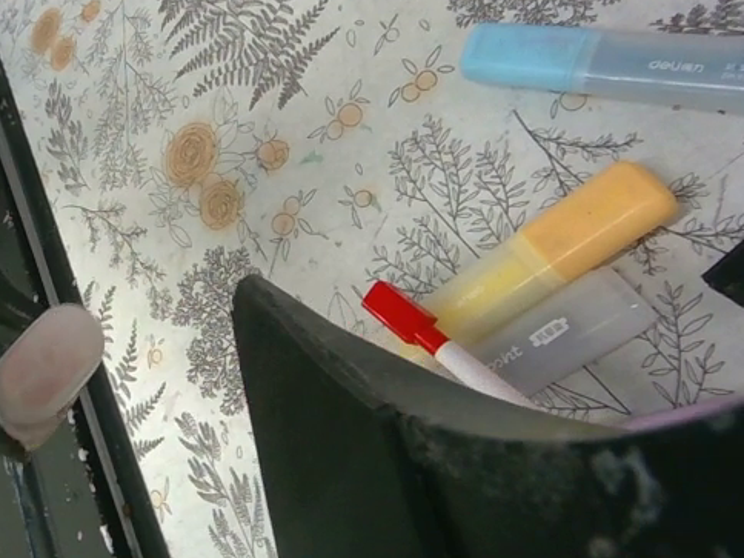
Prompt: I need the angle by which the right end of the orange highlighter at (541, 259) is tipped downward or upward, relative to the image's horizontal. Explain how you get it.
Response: Ends: right (656, 178); left (440, 330)
Result: 35° up

